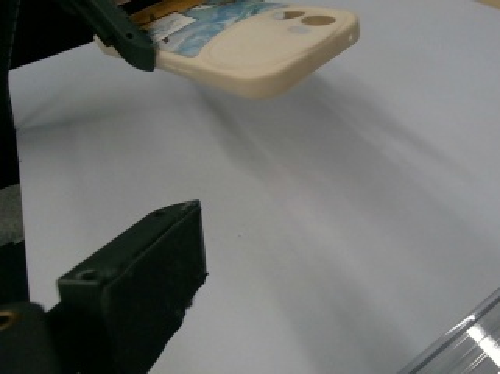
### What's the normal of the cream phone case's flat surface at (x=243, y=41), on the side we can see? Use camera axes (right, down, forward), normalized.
[-0.30, -0.68, -0.67]

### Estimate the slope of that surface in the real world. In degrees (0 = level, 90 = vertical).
4°

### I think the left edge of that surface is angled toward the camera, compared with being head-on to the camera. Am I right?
No

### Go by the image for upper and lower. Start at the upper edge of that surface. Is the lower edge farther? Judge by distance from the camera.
No

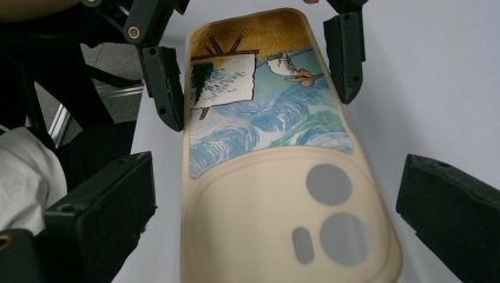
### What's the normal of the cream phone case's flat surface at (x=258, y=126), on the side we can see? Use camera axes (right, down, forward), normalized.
[-0.08, -0.52, -0.85]

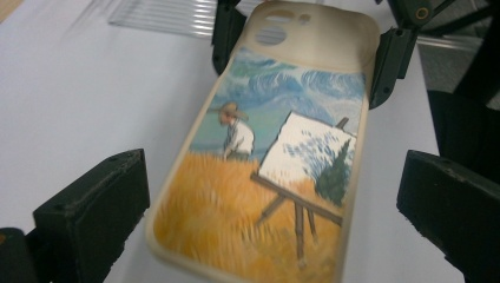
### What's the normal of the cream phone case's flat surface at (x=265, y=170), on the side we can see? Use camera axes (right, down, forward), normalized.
[0.00, -0.42, -0.91]

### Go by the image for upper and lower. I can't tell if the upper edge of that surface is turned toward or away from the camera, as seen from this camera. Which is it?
Away from the camera

